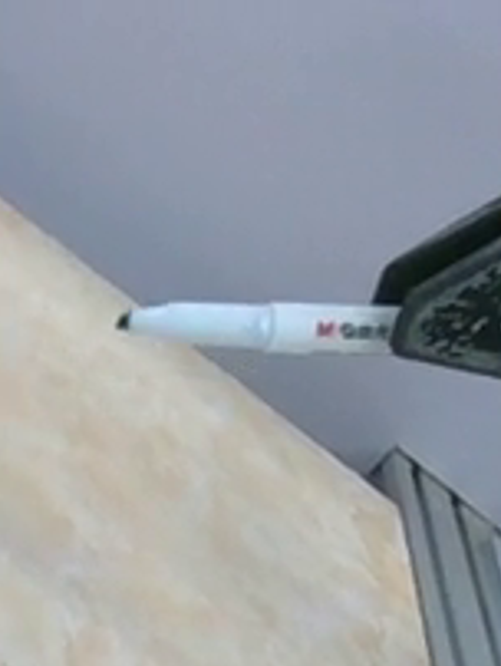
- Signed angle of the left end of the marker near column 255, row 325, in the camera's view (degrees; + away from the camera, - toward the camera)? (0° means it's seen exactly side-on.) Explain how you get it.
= Ends: left column 120, row 320; right column 394, row 331
Axis, right to left (right, down, forward): x=-0.98, y=-0.07, z=-0.19
Result: -11
